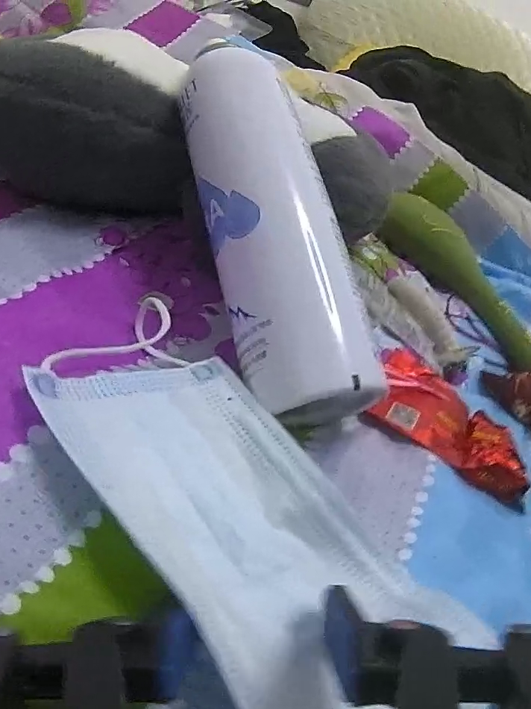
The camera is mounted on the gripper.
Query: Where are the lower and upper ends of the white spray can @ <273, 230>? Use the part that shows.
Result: <325, 421> and <215, 45>
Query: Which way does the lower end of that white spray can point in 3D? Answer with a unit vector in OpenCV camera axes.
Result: [0.22, 0.92, -0.33]
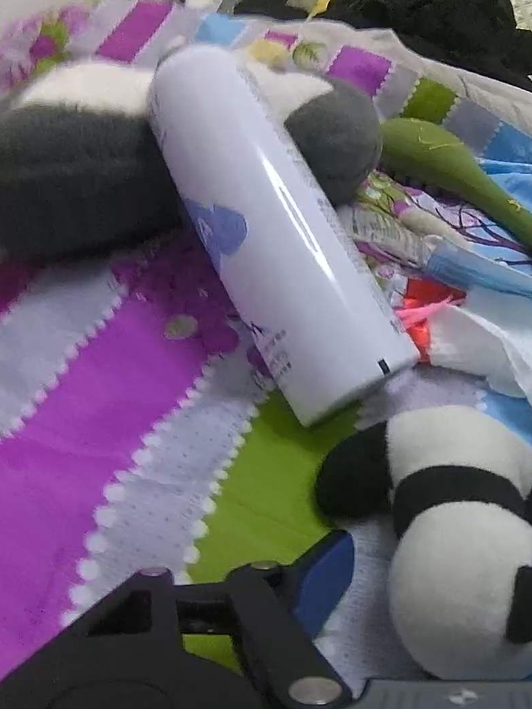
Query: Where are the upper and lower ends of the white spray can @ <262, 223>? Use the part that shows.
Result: <173, 53> and <363, 394>
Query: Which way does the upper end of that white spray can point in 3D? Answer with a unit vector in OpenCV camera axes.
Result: [-0.49, -0.84, 0.24]
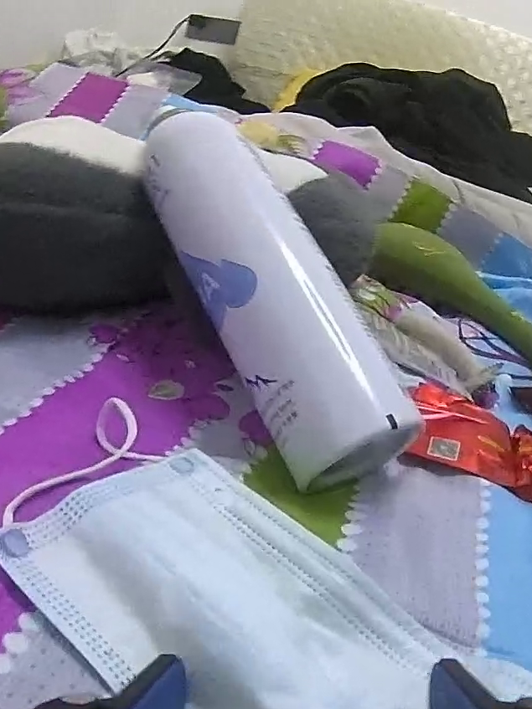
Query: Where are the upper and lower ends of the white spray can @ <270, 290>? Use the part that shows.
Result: <170, 112> and <366, 473>
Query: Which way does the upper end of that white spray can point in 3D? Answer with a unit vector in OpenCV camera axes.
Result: [-0.40, -0.81, 0.43]
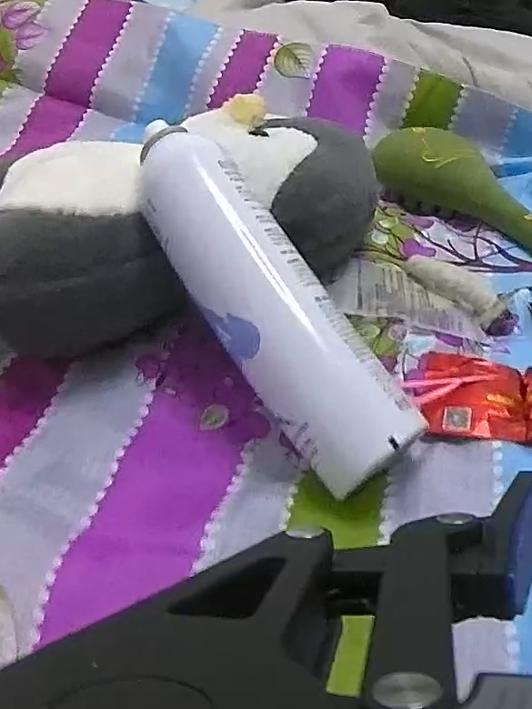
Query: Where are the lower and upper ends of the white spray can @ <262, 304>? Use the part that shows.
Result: <383, 469> and <157, 131>
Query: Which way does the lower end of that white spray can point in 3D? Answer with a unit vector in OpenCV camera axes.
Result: [0.56, 0.77, -0.30]
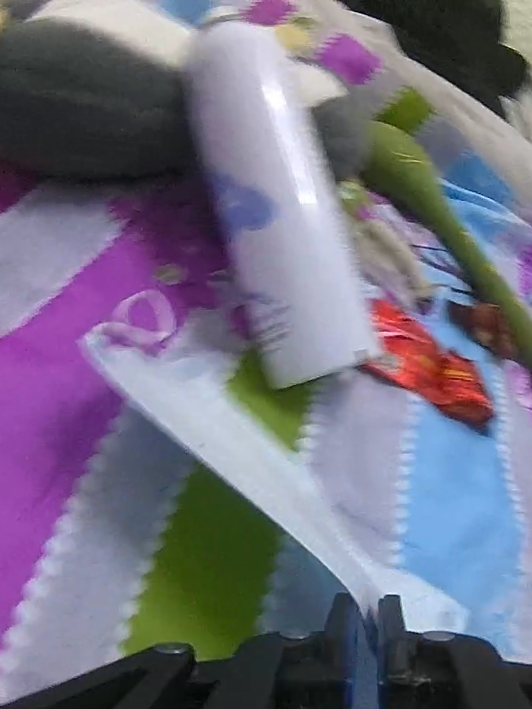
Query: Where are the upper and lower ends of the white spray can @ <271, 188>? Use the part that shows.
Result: <216, 8> and <328, 374>
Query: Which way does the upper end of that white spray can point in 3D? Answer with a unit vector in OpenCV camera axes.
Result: [-0.30, -0.95, 0.09]
